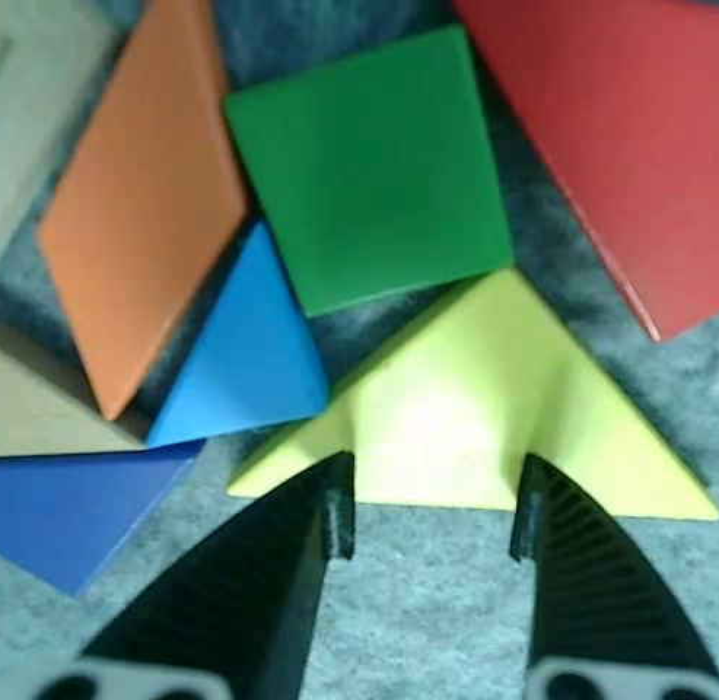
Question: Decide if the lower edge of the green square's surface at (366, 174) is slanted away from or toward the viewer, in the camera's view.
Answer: away

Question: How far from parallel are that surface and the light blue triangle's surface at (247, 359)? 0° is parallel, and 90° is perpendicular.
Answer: 4°

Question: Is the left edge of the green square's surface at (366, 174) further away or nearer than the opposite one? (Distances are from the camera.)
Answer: further away

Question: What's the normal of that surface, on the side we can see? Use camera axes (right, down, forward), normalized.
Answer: [-0.16, 0.48, -0.86]

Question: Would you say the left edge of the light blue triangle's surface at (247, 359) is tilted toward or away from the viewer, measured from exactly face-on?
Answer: away

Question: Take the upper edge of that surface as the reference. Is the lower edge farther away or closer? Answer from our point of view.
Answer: farther away

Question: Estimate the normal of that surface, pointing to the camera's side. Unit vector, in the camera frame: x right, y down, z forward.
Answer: [-0.12, 0.53, -0.84]

